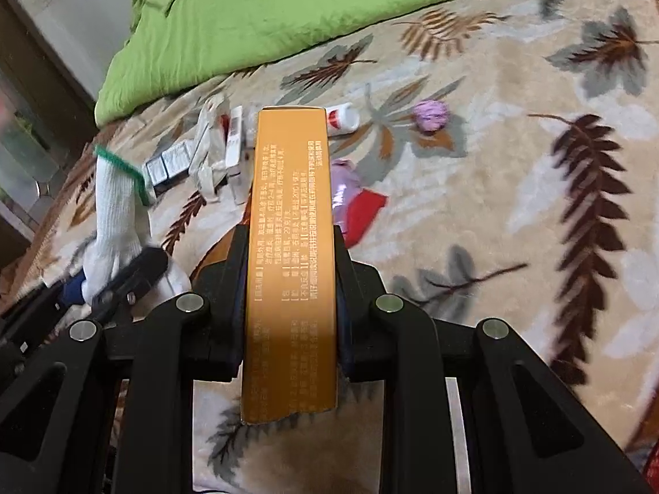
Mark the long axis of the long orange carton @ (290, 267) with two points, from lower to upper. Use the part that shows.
(293, 424) and (286, 106)

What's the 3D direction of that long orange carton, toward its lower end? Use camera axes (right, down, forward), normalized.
x=0.07, y=0.95, z=-0.31

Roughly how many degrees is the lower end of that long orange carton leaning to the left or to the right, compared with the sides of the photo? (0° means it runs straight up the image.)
1 deg right

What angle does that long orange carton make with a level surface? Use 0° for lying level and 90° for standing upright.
17 deg

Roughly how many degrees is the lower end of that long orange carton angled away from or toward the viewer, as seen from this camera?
19 deg toward

